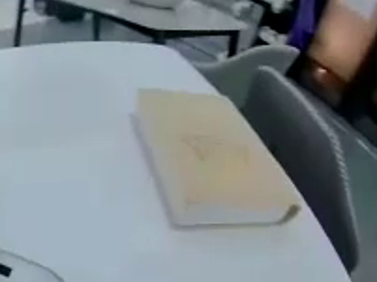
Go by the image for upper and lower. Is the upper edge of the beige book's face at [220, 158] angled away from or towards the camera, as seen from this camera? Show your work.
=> Normal (right, down, forward): (0.30, -0.78, -0.55)
Result: Away.
